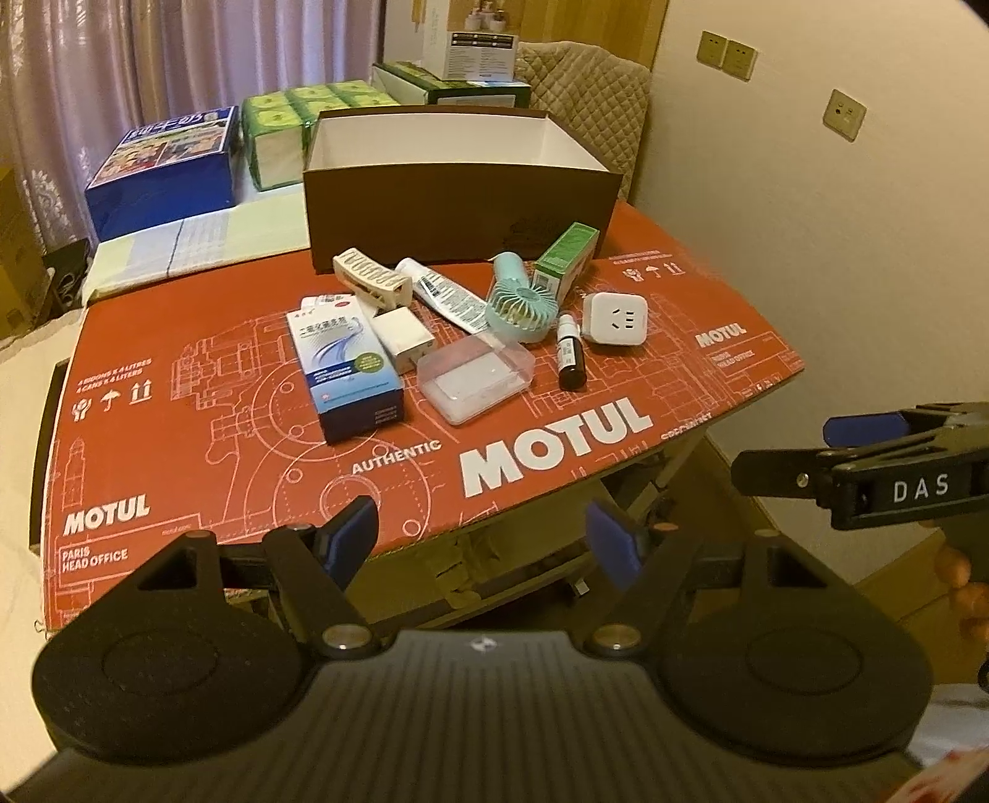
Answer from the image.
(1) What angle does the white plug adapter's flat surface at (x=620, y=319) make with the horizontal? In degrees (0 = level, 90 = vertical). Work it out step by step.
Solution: Normal (right, down, forward): [0.12, 0.16, -0.98]
Up: [0.14, -0.64, -0.76]
Result: 49 degrees
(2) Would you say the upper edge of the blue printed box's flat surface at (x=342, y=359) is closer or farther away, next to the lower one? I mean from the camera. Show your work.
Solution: Normal (right, down, forward): [0.13, -0.63, -0.76]
Result: farther away
